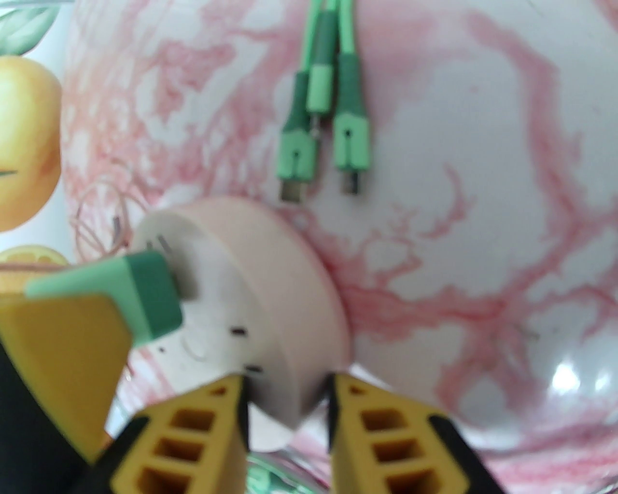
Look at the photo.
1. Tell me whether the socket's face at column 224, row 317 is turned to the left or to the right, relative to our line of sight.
left
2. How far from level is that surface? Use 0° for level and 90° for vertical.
4°
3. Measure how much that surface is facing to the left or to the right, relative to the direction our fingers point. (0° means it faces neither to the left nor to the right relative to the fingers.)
36° left
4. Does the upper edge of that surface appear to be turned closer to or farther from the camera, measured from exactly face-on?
closer
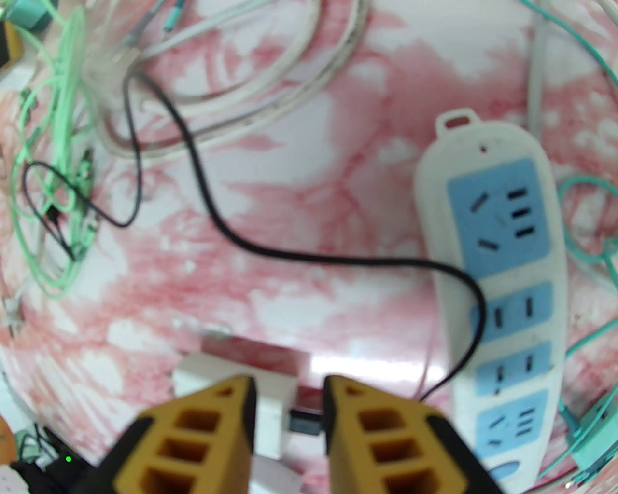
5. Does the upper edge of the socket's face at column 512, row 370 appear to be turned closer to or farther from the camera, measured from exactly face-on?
closer
